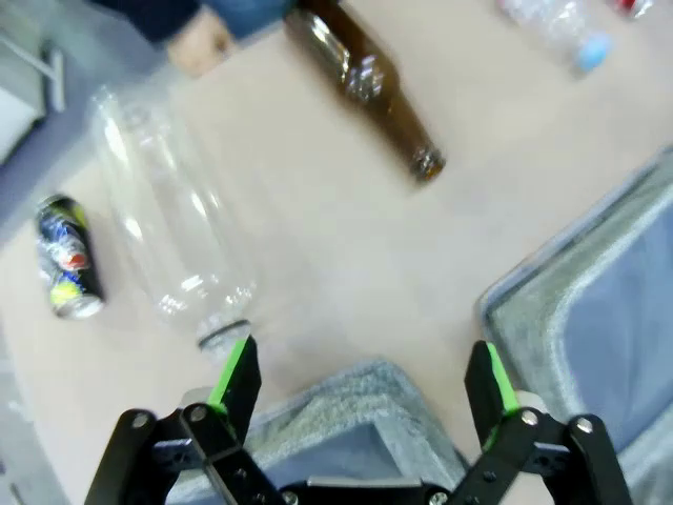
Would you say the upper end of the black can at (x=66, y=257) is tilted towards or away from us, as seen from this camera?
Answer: away
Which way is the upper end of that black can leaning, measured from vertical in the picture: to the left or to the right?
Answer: left
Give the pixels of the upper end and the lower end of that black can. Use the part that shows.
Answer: (x=55, y=195) and (x=82, y=318)
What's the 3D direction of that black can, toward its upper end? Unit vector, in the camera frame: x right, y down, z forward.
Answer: [-0.40, -0.90, 0.15]
